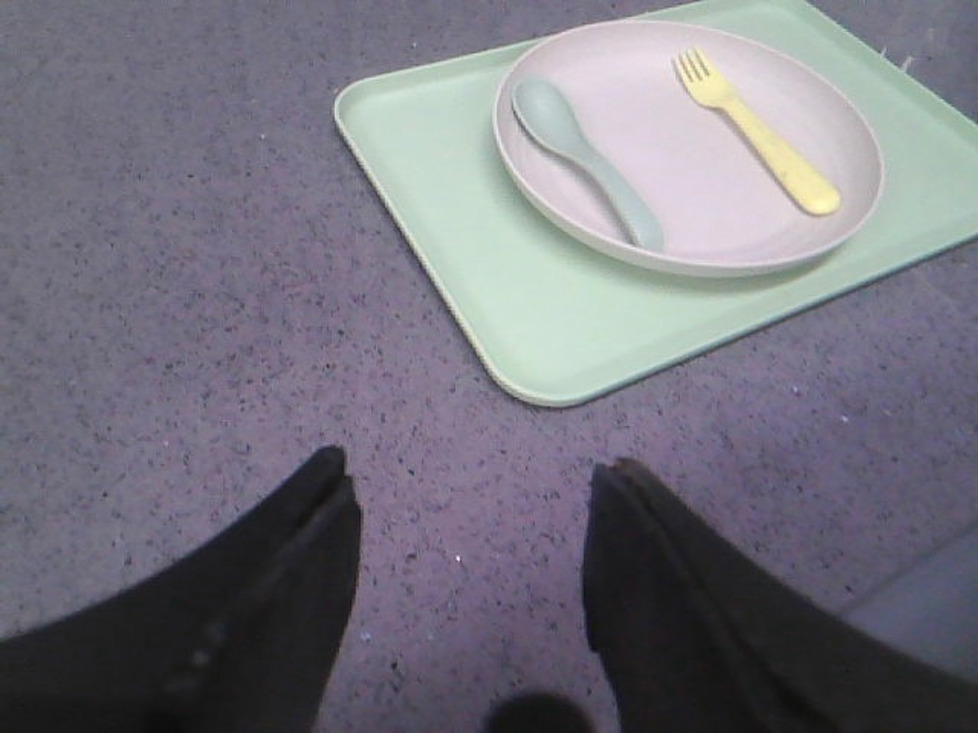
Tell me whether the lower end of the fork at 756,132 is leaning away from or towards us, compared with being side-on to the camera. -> Towards.
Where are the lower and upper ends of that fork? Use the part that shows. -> 833,212 and 679,53
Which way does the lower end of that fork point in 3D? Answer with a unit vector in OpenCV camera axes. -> (0.35, 0.76, -0.56)
